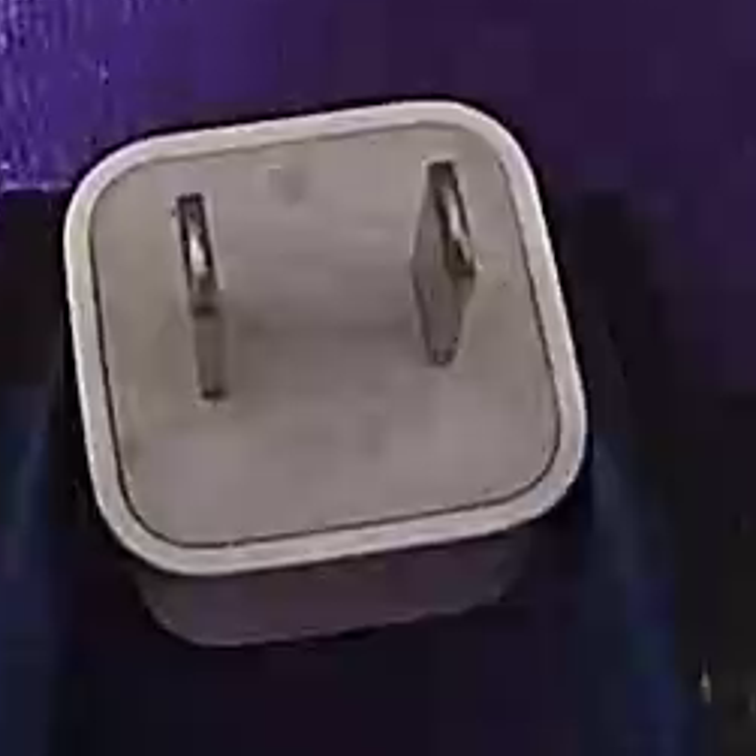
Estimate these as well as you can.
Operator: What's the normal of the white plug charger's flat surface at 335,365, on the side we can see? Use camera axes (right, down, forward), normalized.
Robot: x=0.05, y=-0.17, z=-0.98
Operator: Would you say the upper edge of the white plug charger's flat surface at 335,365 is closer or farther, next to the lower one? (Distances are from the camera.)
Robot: Farther.
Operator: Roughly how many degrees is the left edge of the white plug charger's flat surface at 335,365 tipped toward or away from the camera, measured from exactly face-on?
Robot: Toward the camera by 1 deg.
